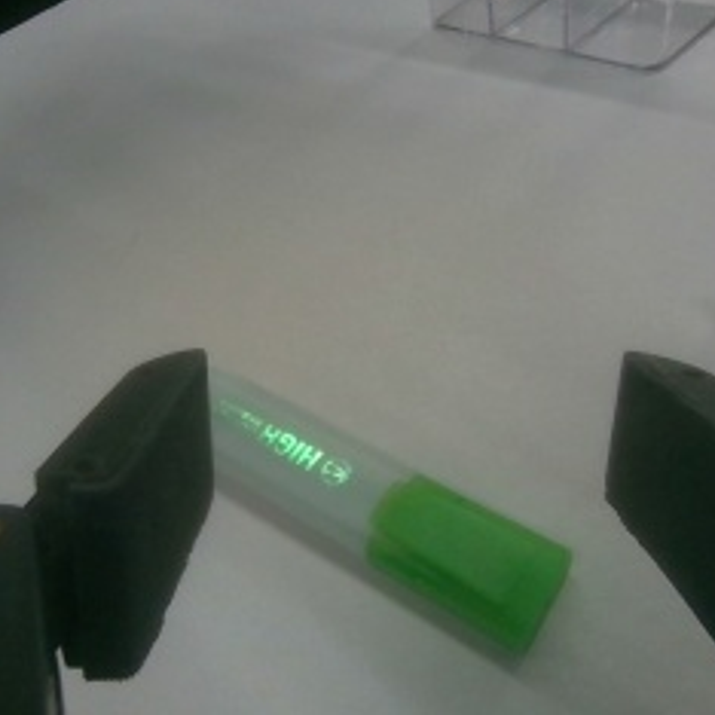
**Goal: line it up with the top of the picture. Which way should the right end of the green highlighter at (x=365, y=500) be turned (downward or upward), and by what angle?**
Turn it 30 degrees upward

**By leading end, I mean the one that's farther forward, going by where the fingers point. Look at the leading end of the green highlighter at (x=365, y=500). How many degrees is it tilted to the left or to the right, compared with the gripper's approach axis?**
49 degrees to the left

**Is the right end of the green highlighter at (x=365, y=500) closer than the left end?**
Yes

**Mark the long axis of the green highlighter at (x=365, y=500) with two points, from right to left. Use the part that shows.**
(x=551, y=607) and (x=194, y=399)

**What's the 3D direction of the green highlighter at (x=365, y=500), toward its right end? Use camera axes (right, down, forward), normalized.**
(0.76, 0.33, -0.56)

